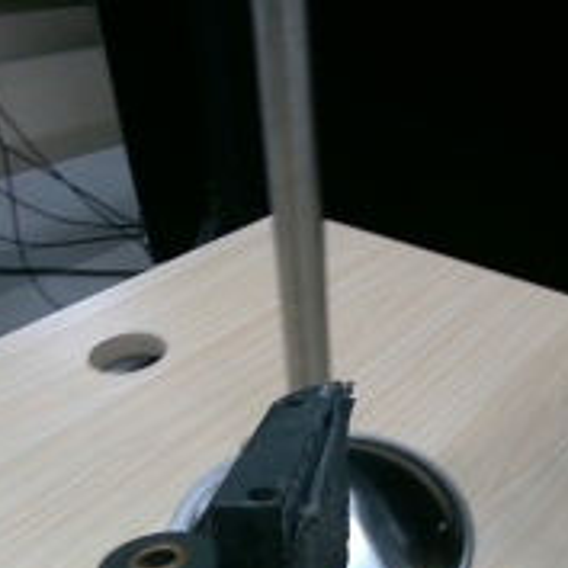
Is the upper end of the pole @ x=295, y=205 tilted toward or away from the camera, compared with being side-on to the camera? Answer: Toward the camera.
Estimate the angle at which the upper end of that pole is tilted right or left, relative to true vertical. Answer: 1 degree left.
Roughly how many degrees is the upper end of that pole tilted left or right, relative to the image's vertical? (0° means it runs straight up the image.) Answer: 5 degrees left.
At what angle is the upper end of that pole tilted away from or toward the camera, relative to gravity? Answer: 1 degree toward the camera.
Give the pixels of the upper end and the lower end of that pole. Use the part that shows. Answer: x=278, y=1 and x=311, y=385
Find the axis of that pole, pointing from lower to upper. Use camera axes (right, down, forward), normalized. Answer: x=-0.08, y=-0.88, z=-0.46
